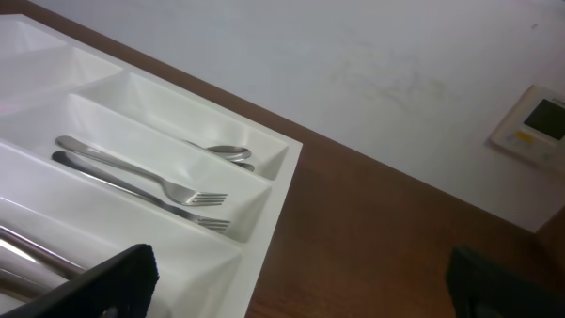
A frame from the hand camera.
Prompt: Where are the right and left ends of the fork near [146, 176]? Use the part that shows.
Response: [220, 209] and [57, 136]

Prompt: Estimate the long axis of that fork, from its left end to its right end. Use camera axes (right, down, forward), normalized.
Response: [0.91, 0.41, -0.01]

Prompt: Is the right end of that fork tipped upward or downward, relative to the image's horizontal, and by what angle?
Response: 24° down

